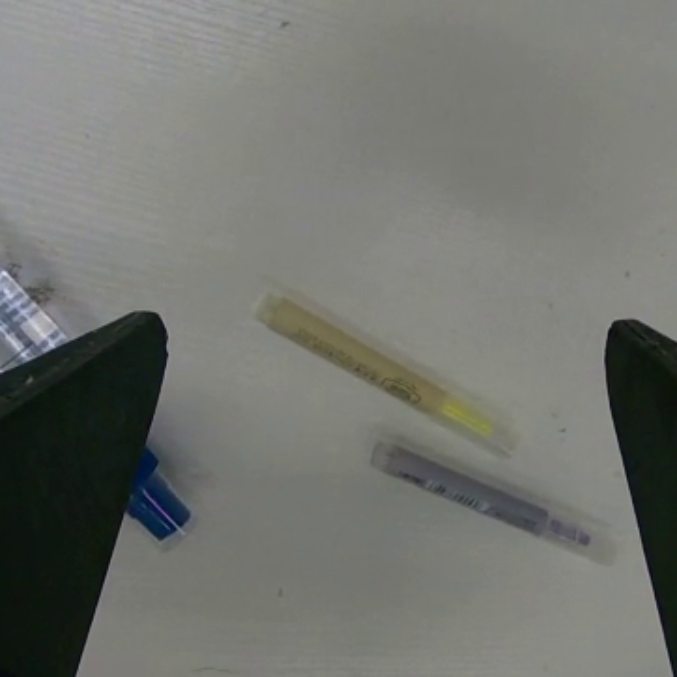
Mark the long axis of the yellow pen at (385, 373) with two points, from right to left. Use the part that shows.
(514, 444) and (259, 304)
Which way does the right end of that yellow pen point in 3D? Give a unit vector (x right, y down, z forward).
x=0.84, y=0.47, z=0.27
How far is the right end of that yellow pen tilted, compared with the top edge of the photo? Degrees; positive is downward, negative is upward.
29
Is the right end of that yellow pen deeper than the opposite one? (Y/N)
Y
